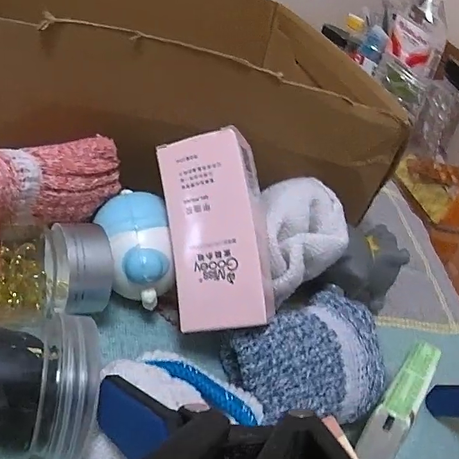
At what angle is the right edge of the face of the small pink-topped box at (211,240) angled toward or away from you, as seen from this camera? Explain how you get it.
Normal (right, down, forward): (-0.23, -0.05, -0.97)
Result: Toward me by 15°.
